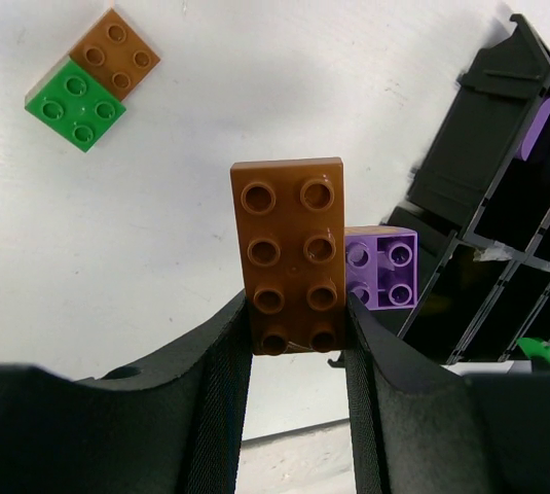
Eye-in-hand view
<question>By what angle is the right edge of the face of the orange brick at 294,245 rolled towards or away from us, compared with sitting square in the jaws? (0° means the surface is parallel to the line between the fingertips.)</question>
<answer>away by 4 deg</answer>
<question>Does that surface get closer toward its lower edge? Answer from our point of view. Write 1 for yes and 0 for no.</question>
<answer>0</answer>
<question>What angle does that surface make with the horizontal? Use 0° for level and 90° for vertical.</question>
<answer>29 deg</answer>
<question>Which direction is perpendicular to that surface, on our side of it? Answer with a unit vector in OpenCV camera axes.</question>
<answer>x=-0.03, y=0.37, z=-0.93</answer>
